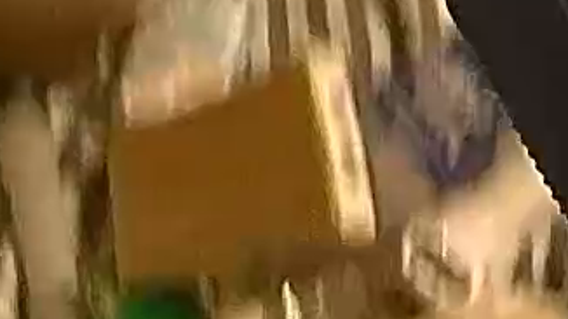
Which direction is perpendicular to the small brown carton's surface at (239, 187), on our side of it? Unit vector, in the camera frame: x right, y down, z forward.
(-0.57, -0.05, -0.82)
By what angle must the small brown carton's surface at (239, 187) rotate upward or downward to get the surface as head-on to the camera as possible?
Turn it down by 3°
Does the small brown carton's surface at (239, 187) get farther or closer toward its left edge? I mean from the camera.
Farther
